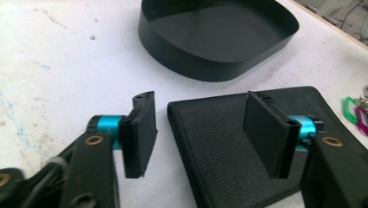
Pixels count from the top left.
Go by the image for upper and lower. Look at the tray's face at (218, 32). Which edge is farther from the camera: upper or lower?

Upper

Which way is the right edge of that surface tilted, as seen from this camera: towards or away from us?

Away

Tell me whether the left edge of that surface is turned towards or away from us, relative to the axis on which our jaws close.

Towards

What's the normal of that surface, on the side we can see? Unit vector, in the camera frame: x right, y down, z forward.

(0.28, -0.58, -0.76)

